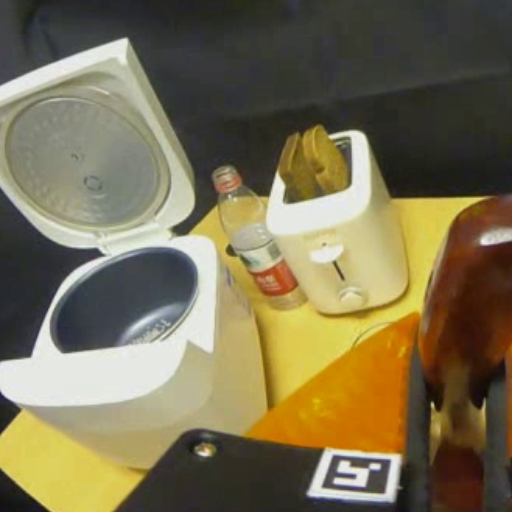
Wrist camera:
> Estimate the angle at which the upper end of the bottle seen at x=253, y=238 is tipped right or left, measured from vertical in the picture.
left by 25 deg
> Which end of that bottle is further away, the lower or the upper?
lower
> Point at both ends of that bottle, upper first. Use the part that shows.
x=221, y=166 and x=289, y=309
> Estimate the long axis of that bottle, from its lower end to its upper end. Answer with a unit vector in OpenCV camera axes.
[-0.34, -0.81, -0.49]
